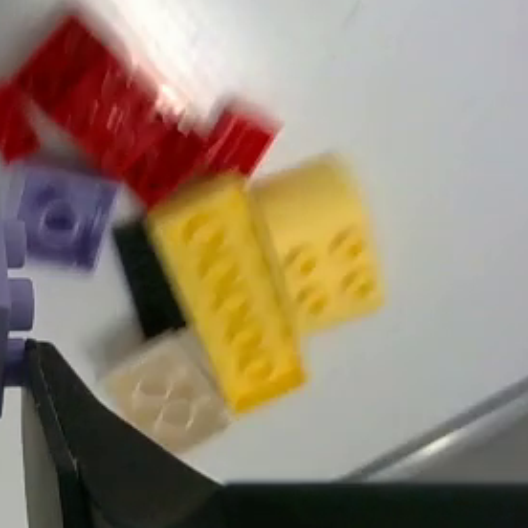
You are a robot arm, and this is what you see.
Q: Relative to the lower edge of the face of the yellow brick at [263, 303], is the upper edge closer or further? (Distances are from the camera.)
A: closer
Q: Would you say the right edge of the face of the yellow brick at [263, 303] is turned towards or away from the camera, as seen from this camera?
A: away
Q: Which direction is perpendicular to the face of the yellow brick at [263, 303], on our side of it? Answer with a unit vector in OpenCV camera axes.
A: x=0.38, y=0.49, z=-0.79
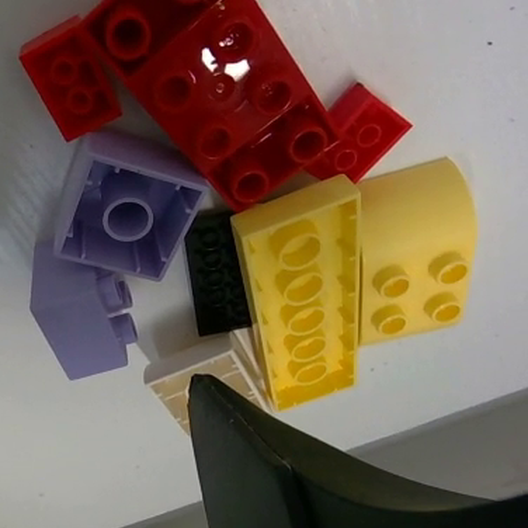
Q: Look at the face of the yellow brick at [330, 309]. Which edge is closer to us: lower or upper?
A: upper
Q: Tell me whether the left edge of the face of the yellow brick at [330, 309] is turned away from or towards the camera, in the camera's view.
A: towards
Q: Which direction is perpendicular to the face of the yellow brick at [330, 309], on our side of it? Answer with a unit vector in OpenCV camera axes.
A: x=0.33, y=0.66, z=-0.68
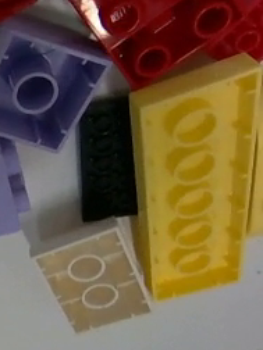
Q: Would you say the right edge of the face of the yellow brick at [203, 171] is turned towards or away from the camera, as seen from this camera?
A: away
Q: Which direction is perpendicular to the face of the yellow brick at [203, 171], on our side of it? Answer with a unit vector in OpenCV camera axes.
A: x=0.32, y=0.61, z=-0.73
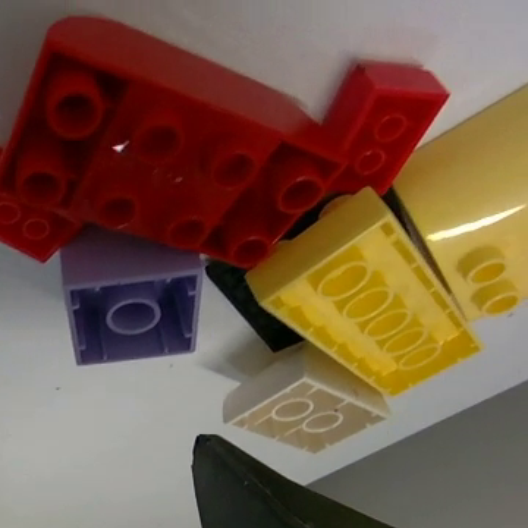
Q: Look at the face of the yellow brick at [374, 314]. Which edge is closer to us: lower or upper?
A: upper
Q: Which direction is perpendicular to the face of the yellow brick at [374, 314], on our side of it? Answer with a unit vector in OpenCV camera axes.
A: x=0.39, y=0.72, z=-0.57
